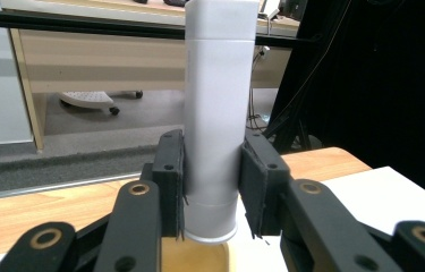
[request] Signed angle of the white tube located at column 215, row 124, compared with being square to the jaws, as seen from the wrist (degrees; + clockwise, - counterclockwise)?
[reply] 0
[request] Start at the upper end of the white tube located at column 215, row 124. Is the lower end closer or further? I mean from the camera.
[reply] Further
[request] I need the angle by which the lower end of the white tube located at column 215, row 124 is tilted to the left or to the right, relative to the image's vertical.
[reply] Left by 3°
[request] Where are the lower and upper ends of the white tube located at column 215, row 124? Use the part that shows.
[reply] column 210, row 243 and column 221, row 0
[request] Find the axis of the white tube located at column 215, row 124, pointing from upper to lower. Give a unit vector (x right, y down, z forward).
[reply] [-0.04, 0.95, 0.30]
